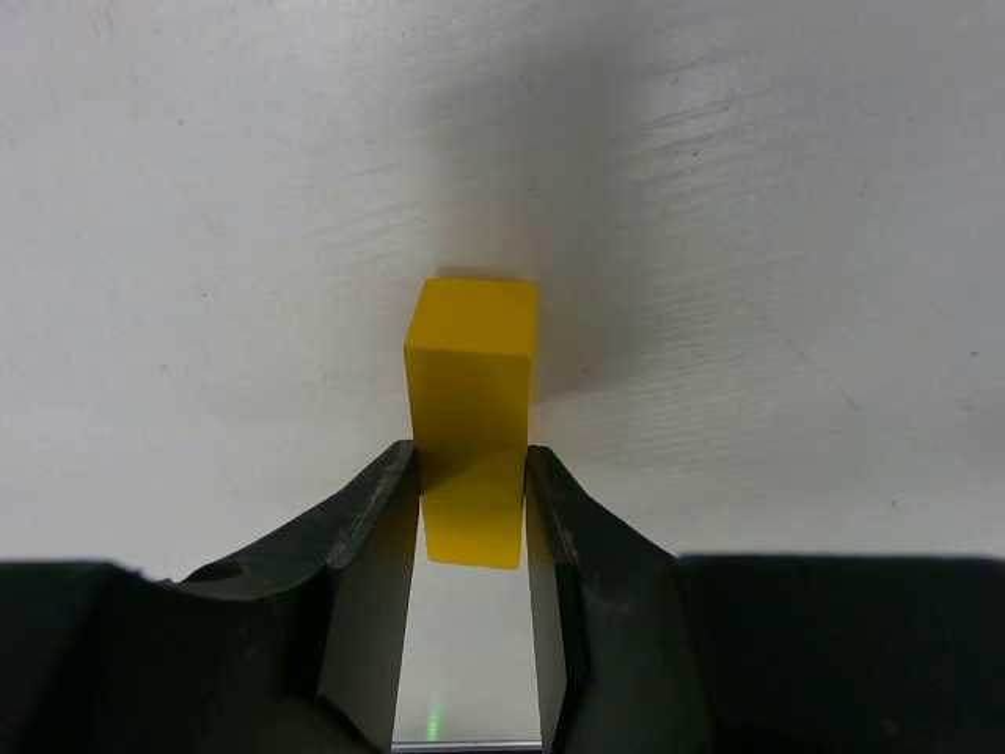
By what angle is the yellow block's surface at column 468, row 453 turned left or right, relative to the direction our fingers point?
Left by 7°.
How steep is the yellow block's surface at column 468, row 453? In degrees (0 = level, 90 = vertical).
3°.
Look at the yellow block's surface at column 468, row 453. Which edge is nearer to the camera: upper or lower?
The upper edge.
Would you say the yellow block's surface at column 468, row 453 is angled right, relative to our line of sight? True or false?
False.
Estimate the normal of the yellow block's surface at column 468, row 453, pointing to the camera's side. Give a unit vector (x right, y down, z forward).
[-0.12, 0.64, -0.76]
